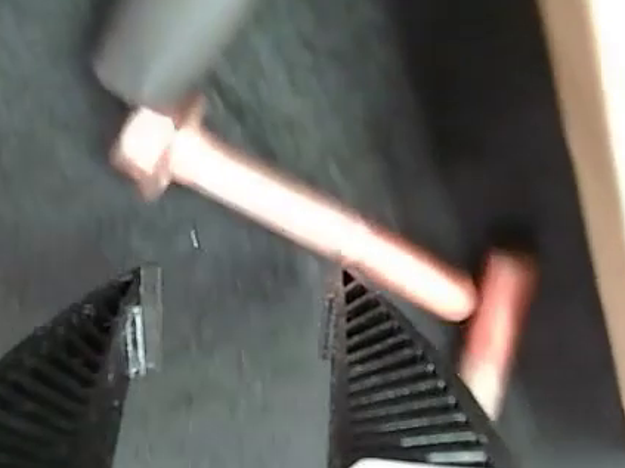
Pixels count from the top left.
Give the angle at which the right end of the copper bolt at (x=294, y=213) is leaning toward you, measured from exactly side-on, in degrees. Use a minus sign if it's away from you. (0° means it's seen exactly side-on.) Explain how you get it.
Ends: right (x=474, y=308); left (x=125, y=124)
Axis, left to right (right, down, forward): [0.84, 0.45, 0.30]
Result: -16

